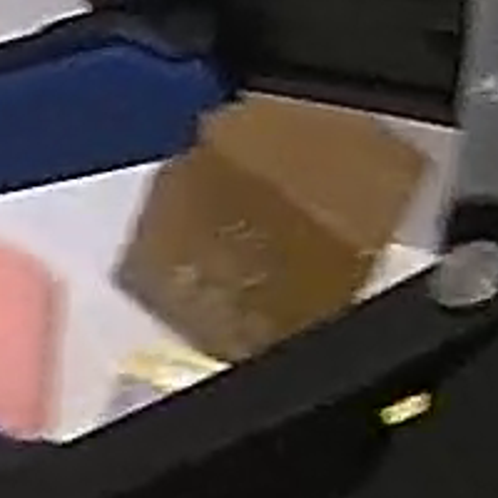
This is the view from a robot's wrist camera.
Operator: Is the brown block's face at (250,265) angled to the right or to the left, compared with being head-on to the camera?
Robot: left
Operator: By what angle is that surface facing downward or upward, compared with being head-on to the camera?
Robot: 38 degrees down
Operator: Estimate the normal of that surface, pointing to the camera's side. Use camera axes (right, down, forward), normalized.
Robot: [-0.34, 0.58, -0.74]
